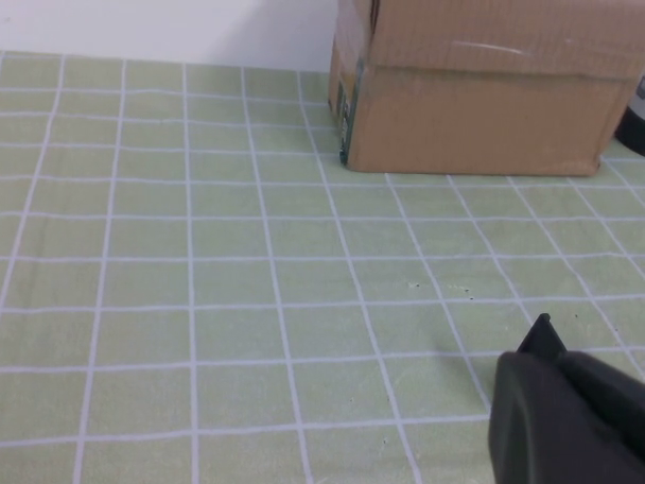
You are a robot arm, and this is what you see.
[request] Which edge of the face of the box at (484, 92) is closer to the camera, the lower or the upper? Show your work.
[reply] Normal (right, down, forward): (0.07, 0.69, -0.72)
Result: Upper.
